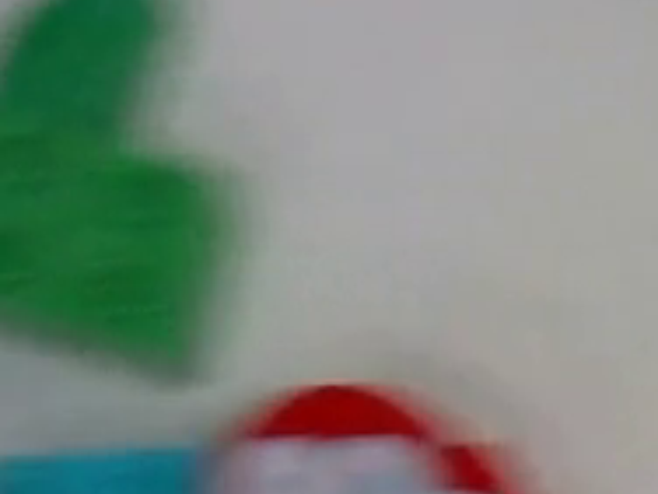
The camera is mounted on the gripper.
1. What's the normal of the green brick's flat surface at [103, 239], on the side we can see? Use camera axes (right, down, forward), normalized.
[-0.13, -0.34, -0.93]
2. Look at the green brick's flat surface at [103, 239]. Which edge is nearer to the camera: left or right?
right
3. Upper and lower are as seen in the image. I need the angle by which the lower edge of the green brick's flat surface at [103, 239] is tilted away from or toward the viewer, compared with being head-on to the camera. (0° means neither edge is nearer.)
toward by 20 degrees
